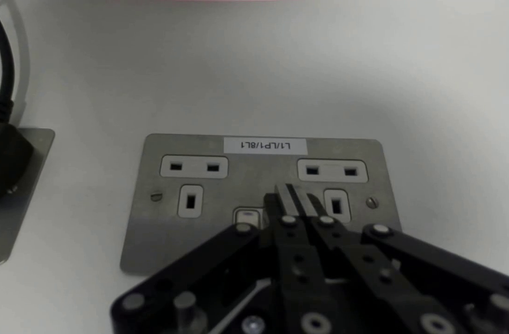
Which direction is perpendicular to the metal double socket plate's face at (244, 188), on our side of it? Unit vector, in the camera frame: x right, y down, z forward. x=0.06, y=-0.49, z=-0.87
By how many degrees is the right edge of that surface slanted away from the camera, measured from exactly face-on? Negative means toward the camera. 2
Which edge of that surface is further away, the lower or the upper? The upper edge
